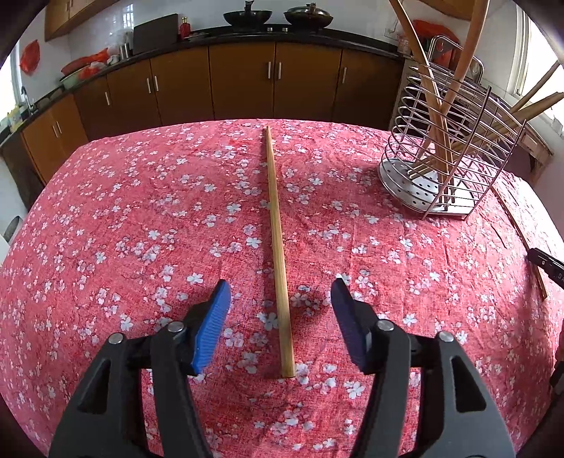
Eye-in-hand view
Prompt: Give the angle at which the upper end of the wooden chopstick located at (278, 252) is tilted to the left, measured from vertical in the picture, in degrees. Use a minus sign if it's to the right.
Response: 5

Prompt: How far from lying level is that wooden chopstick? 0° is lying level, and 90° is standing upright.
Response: 0°

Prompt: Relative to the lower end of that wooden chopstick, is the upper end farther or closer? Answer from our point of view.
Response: farther

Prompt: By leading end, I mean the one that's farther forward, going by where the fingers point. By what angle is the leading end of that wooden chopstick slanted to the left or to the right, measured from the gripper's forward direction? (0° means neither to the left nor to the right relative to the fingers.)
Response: left by 6°

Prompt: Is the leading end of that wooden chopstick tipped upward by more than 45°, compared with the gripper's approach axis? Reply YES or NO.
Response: NO

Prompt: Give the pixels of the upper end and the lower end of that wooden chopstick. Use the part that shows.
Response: (267, 126) and (289, 377)

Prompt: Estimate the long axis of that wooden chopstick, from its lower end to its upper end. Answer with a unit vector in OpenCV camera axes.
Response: (-0.08, -0.78, 0.62)

